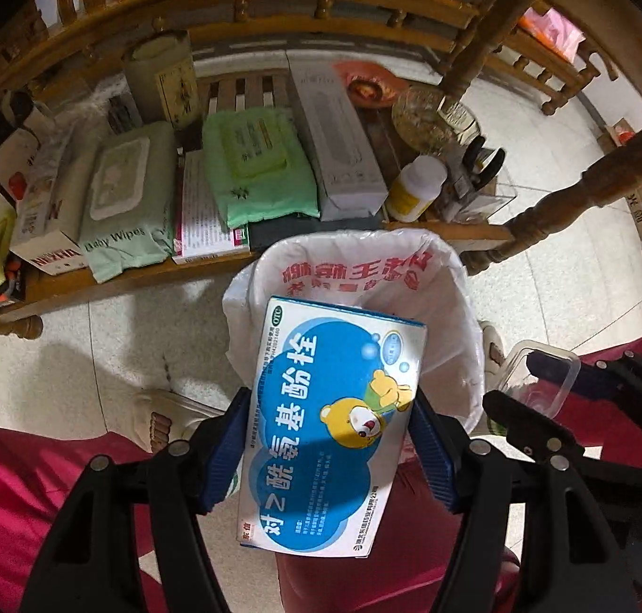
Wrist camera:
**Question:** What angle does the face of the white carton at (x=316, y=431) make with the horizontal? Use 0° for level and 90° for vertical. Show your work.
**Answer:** Normal (right, down, forward): (0.03, -0.14, -0.99)
Up: (0.15, -0.19, -0.97)
Result: 8 deg

